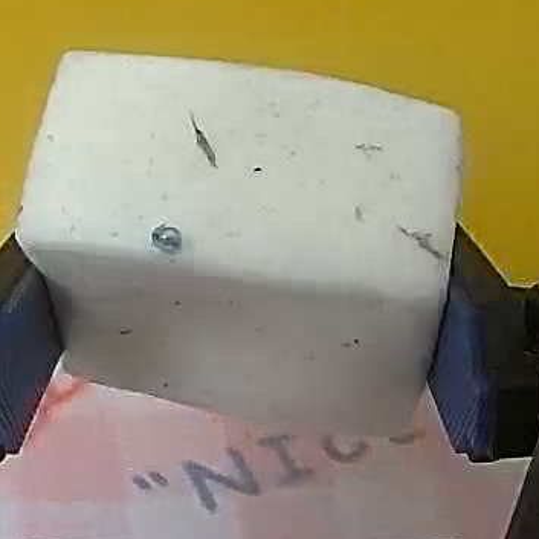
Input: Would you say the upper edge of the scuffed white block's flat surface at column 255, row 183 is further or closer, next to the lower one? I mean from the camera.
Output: Further
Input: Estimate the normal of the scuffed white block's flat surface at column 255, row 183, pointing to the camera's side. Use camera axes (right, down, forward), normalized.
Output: (0.01, -0.43, -0.90)
